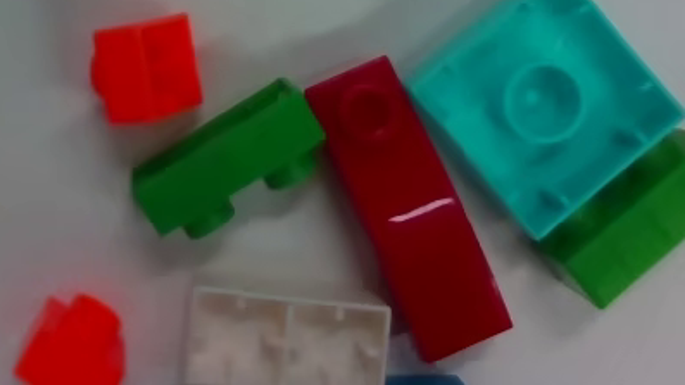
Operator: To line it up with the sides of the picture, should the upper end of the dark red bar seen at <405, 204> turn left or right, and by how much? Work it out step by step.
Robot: Ends: upper <345, 73>; lower <472, 347>
Result: Turn it 25 degrees right.
